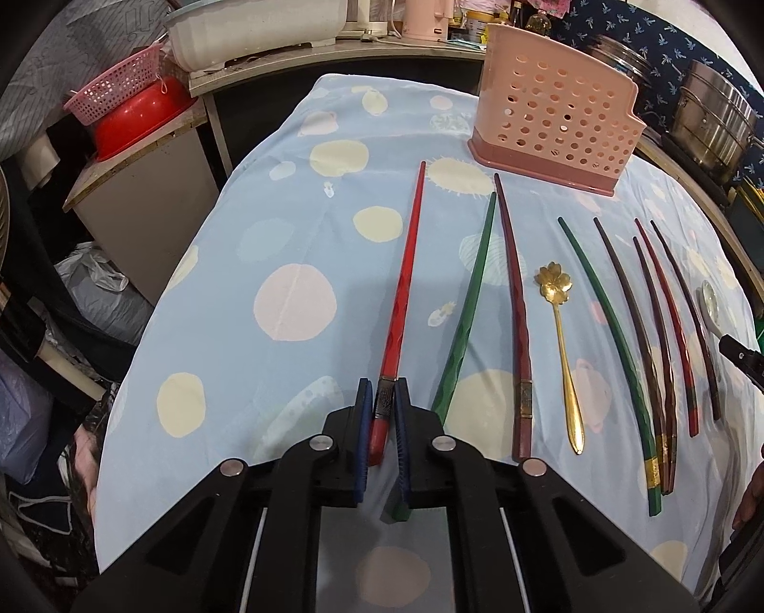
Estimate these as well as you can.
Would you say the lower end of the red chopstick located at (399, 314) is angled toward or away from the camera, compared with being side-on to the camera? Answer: Toward.
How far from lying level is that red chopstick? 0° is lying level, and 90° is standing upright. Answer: 2°.
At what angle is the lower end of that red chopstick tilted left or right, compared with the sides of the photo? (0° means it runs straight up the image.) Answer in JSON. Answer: {"direction": "left", "degrees": 9}
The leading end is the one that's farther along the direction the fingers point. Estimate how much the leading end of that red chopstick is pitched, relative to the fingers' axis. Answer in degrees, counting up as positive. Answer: 40
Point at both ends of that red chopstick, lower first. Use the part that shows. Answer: (372, 466) and (423, 161)
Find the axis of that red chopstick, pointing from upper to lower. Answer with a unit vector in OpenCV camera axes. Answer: [-0.17, 0.80, -0.57]
